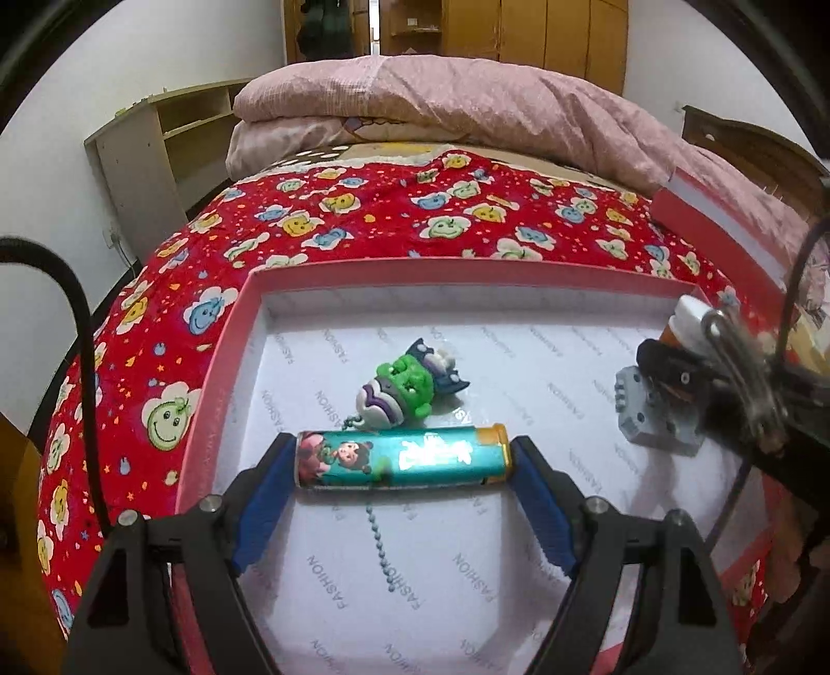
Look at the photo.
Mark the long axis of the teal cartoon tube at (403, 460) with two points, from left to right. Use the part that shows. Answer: (295, 460) and (511, 451)
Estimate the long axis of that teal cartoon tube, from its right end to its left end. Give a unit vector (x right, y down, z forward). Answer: x=-1.00, y=0.02, z=-0.09
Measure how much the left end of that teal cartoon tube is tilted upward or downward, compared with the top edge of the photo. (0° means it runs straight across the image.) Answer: Down by 2°
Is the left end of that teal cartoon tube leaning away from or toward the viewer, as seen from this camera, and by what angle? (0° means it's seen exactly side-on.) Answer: Toward by 3°
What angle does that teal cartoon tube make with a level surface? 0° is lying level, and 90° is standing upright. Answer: 1°
